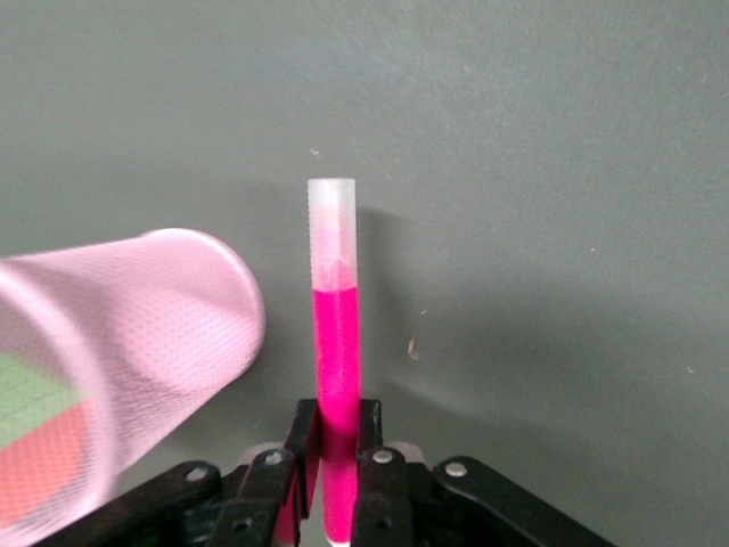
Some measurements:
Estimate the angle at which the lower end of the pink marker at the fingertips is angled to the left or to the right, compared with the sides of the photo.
right by 2 deg
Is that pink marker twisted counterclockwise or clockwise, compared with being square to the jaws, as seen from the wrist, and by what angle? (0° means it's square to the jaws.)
0 deg
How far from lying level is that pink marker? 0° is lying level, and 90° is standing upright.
4 deg
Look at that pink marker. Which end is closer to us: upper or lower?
upper
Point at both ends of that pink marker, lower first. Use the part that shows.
(345, 546) and (331, 179)
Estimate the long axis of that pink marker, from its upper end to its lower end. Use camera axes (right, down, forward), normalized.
[0.03, 0.99, 0.13]
